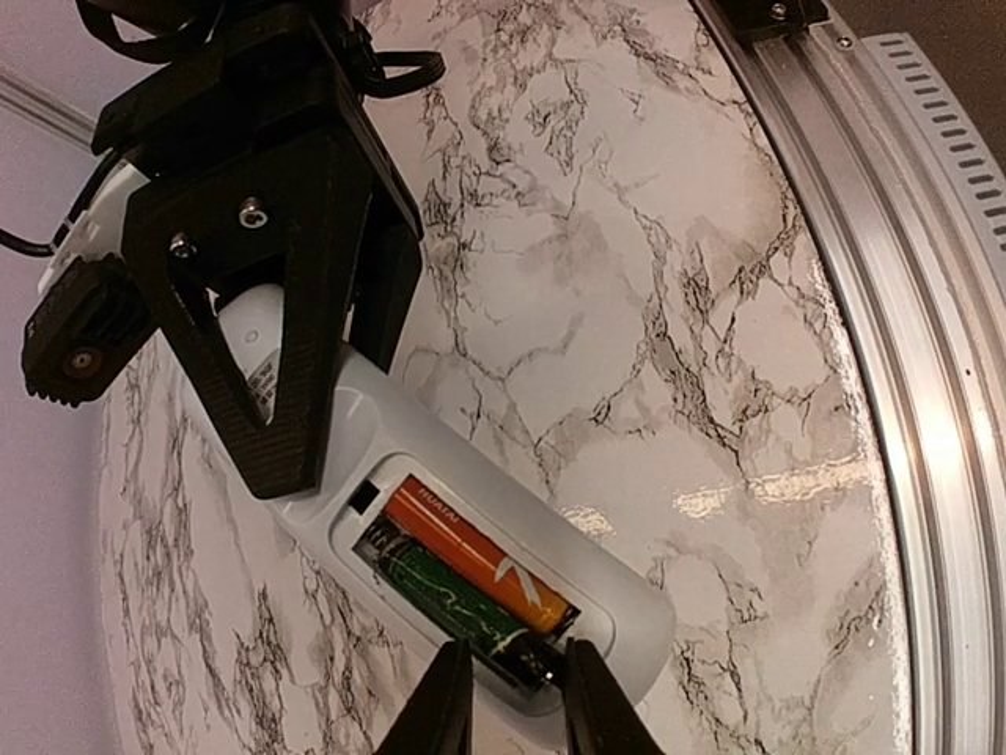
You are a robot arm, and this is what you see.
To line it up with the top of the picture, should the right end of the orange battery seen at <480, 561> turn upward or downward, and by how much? Turn it 38 deg up.
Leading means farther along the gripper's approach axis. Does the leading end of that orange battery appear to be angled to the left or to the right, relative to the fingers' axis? Left.
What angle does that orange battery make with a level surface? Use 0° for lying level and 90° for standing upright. 13 deg.
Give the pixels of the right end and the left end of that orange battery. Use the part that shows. <568, 626> and <394, 492>
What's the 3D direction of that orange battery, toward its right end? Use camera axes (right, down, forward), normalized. [0.79, 0.55, -0.28]
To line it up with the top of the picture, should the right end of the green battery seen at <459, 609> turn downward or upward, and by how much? Turn it 38 deg up.
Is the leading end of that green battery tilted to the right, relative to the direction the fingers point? No.
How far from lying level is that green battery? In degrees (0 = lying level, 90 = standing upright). 11 deg.
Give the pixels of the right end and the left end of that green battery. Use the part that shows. <556, 682> and <366, 531>
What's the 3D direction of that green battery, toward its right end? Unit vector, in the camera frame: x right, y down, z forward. [0.79, 0.53, -0.31]
